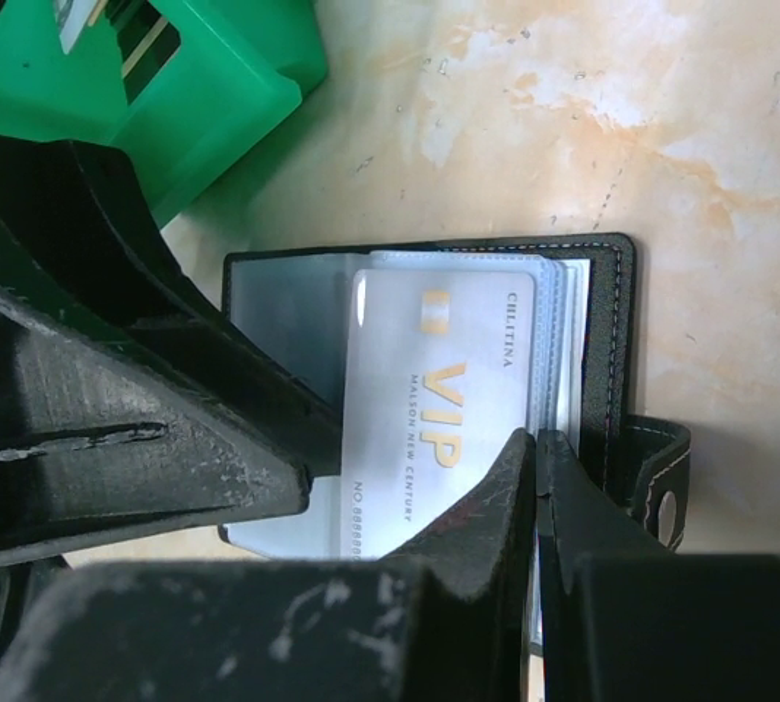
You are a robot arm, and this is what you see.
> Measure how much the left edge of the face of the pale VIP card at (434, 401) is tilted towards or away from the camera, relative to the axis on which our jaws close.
24° away.
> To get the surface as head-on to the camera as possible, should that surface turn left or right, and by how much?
Turn it 35° right.
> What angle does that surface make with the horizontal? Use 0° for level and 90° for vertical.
8°.
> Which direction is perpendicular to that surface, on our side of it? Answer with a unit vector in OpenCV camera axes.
[-0.62, -0.01, -0.78]
